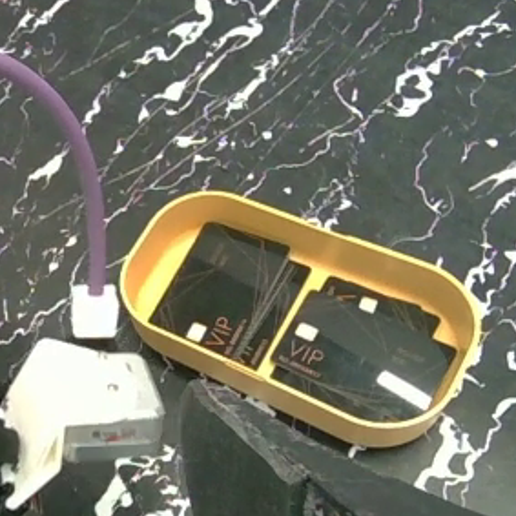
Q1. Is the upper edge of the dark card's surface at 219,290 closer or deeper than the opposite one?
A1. deeper

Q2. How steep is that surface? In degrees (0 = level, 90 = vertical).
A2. 0°

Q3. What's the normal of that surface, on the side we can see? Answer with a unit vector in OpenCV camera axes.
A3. [-0.02, -0.51, -0.86]

